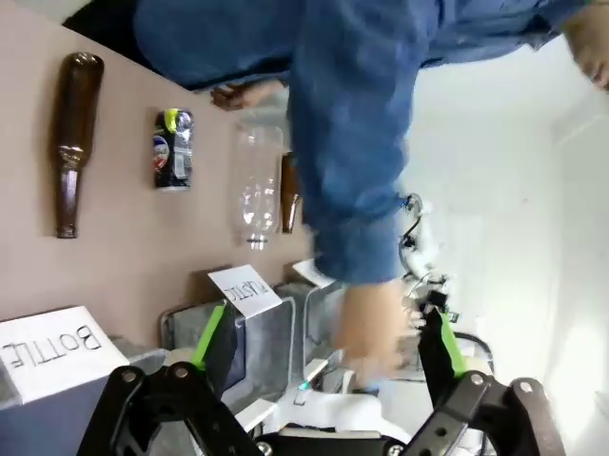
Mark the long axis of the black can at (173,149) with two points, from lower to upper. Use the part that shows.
(173,190) and (173,108)
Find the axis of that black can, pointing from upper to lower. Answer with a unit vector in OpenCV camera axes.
(0.02, 1.00, 0.10)
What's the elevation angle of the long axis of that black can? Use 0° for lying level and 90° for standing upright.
0°
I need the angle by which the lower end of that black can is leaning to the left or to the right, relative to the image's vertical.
0°
